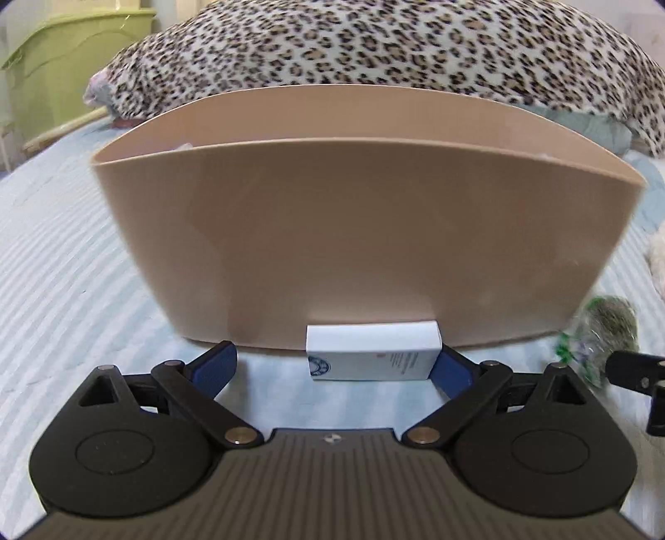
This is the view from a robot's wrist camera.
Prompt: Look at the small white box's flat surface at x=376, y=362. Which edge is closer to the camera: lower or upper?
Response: the upper edge

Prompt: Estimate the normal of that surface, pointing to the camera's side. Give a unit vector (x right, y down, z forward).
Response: [-0.03, 0.69, -0.72]

